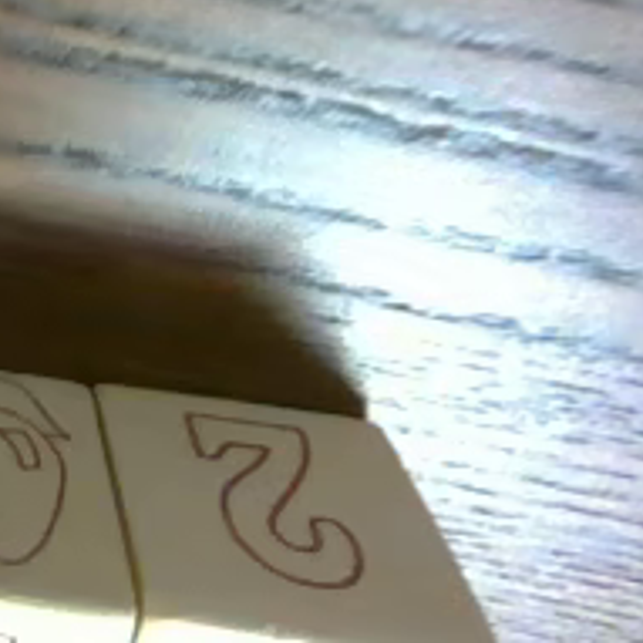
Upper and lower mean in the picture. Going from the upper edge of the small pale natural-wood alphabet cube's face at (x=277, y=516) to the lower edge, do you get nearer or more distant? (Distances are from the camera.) Nearer.
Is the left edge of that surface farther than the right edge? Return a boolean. False
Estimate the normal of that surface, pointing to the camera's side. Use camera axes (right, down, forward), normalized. (0.33, -0.74, -0.59)
